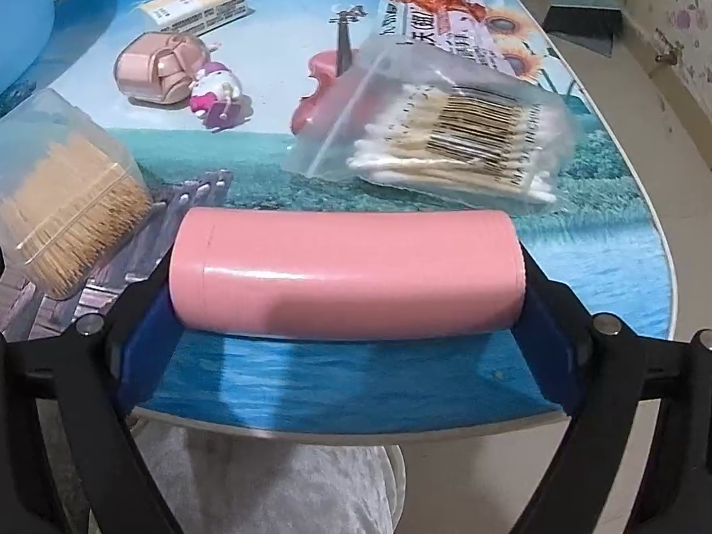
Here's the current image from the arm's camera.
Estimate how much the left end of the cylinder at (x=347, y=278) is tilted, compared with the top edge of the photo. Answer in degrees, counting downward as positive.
0

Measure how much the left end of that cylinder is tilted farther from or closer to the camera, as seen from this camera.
Closer to the camera by 1 degree.

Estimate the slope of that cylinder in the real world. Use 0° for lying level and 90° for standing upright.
4 degrees.

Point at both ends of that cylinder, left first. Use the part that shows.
(x=169, y=269) and (x=524, y=268)

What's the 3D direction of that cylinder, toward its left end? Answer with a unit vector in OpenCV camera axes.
x=-1.00, y=0.00, z=-0.04

